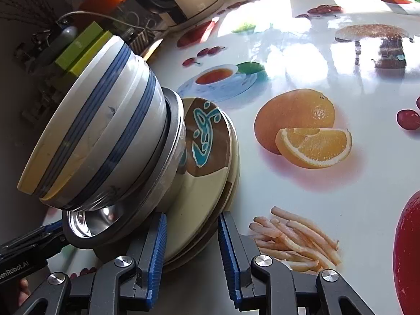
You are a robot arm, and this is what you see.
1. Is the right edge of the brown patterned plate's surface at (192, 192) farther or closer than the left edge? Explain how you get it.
Normal (right, down, forward): [-0.47, -0.45, -0.76]
Result: closer
